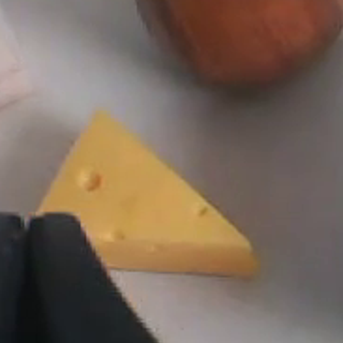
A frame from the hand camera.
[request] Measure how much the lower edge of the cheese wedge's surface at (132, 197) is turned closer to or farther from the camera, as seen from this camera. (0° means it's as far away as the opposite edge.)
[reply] Closer to the camera by 20°.
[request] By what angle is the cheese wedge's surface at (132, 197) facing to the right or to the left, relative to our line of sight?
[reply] To the left by 12°.
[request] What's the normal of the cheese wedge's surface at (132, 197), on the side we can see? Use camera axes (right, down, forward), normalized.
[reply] [-0.17, -0.36, -0.92]
